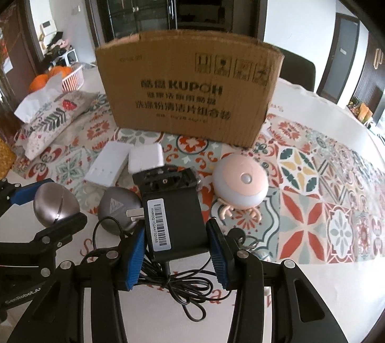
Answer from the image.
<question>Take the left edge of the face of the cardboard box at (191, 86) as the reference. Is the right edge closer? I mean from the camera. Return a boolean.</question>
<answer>True</answer>
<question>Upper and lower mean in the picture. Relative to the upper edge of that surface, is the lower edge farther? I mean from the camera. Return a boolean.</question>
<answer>True</answer>
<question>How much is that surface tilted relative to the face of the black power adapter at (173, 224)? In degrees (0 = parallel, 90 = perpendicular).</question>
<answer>87°</answer>
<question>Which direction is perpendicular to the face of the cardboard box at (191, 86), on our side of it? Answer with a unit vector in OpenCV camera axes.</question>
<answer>x=-0.22, y=0.80, z=-0.56</answer>
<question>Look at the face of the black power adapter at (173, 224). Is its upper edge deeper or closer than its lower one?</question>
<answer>Deeper</answer>
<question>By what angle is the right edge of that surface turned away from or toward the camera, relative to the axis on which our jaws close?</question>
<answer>0°</answer>
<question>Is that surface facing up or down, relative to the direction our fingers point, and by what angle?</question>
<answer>Up by 42°</answer>
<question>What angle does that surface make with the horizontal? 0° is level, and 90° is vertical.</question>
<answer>5°</answer>
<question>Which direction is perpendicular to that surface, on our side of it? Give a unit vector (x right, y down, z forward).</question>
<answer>x=0.09, y=-0.51, z=-0.86</answer>
